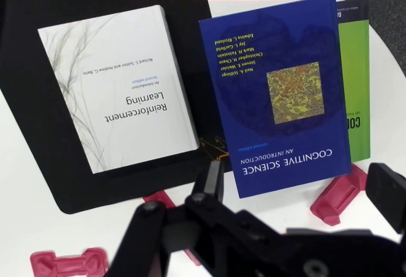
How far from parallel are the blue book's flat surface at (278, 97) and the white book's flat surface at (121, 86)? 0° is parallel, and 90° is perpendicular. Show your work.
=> Normal (right, down, forward): (-0.04, 0.25, -0.97)
Other normal: (-0.02, 0.24, -0.97)
Result: 2°
